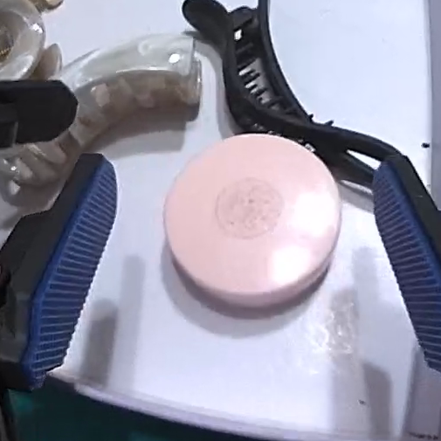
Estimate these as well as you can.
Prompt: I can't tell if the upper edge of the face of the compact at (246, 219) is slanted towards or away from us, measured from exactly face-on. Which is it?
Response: Away from us

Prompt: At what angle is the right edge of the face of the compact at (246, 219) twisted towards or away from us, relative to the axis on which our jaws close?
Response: Towards us by 7 degrees

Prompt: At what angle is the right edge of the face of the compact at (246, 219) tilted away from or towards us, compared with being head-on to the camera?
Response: Towards us by 7 degrees

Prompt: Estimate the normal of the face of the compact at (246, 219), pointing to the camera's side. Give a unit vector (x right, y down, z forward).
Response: [-0.16, -0.32, -0.93]

